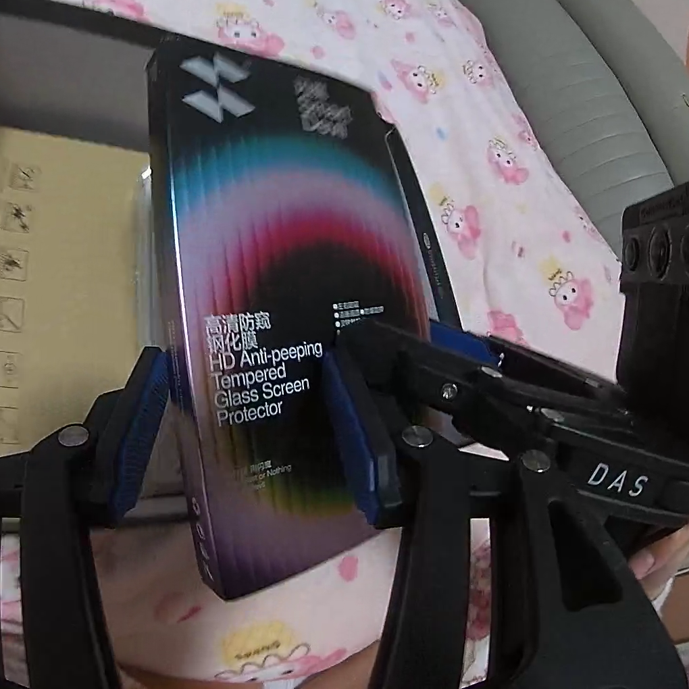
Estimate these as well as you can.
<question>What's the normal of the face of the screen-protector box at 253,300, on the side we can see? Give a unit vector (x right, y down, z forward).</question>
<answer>[0.64, -0.05, -0.77]</answer>
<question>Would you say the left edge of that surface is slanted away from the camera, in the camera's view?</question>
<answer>No.</answer>
